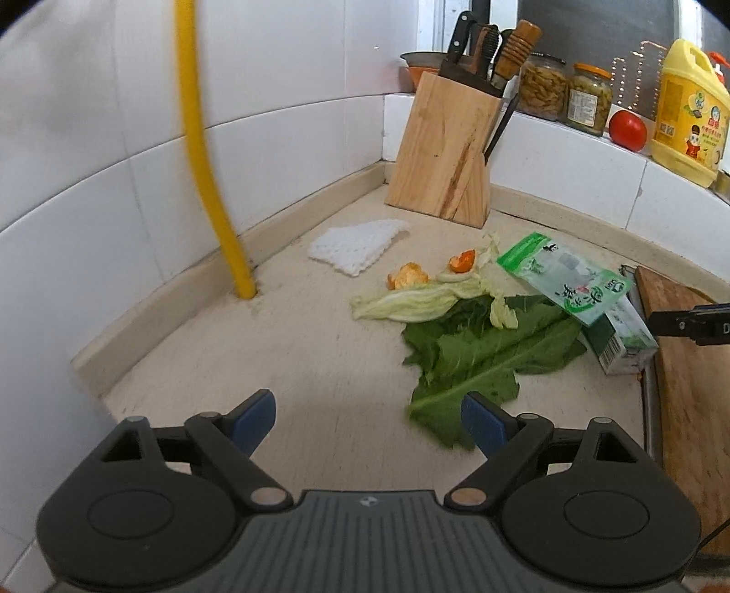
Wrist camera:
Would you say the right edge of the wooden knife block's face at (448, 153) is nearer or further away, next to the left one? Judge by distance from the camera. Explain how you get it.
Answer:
Normal (right, down, forward): x=-0.45, y=0.55, z=-0.70
Result: Nearer
